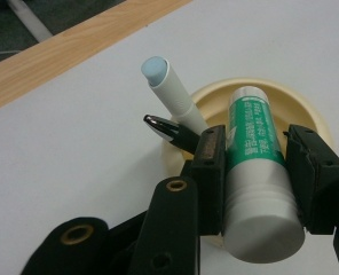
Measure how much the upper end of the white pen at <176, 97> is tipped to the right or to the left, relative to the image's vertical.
35 degrees to the left

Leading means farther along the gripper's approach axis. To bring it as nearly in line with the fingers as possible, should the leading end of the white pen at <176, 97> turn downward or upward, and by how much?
turn it 48 degrees upward

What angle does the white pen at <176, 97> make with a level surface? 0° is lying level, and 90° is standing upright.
73 degrees

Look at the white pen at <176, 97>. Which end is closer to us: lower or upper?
the upper end

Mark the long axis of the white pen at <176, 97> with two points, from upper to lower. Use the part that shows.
<148, 59> and <201, 133>

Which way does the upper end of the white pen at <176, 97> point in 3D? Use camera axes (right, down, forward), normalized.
(-0.45, -0.49, -0.74)

